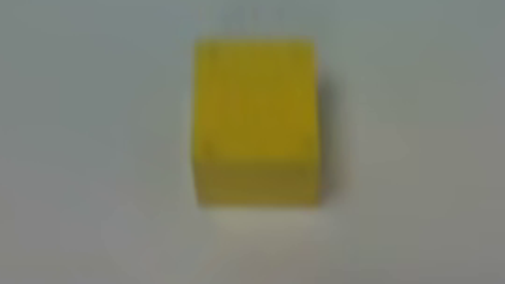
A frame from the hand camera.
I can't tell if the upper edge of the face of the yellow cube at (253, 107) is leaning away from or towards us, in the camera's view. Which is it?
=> Away.
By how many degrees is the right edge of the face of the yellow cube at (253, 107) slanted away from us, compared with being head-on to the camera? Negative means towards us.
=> -2
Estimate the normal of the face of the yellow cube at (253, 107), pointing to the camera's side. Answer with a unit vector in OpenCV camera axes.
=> x=-0.03, y=-0.37, z=-0.93
